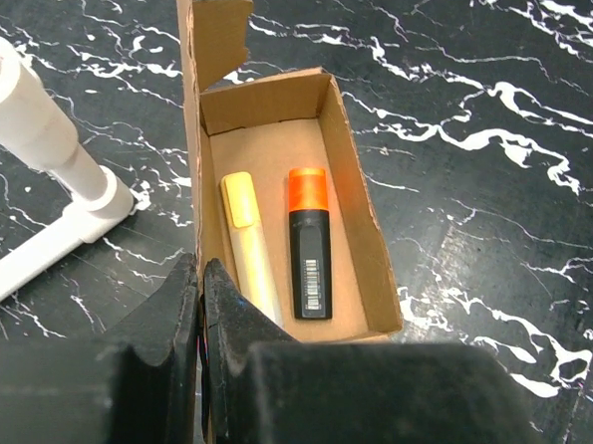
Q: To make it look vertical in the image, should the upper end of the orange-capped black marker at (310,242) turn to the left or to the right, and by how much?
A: Turn it to the right by 5 degrees.
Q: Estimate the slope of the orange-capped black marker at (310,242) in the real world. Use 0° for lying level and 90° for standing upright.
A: 2 degrees.
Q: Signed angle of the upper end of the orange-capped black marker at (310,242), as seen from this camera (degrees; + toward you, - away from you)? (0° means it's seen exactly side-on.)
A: -11
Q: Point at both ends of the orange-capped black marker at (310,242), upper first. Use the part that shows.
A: (303,168) and (317,319)
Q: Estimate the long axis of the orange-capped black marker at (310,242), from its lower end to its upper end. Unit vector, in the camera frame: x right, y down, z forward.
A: x=-0.08, y=-0.97, z=0.23
